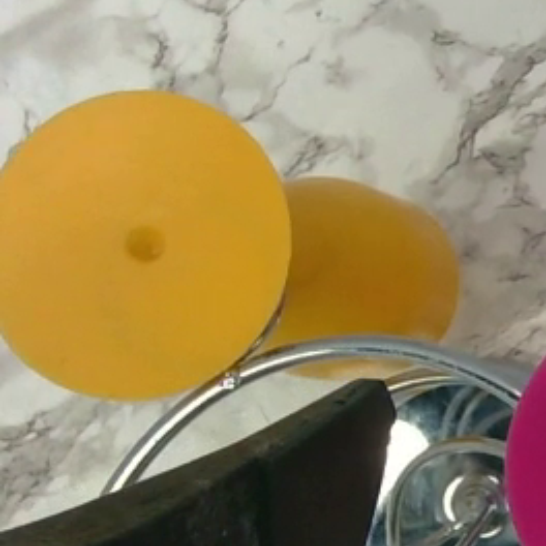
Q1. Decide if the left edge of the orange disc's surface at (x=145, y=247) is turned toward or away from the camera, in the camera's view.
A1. away from the camera

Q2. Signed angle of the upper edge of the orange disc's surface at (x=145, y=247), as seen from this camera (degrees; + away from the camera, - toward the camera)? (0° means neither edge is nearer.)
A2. 8

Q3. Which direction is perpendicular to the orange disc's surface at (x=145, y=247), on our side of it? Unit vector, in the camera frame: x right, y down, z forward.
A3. x=-0.40, y=-0.09, z=-0.91

